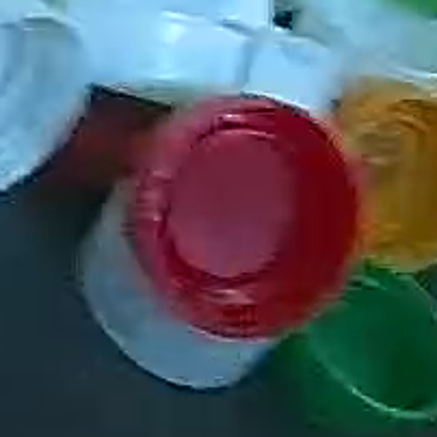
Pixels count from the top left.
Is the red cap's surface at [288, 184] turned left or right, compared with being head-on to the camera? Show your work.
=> Normal (right, down, forward): (0.30, 0.10, -0.95)
Result: right
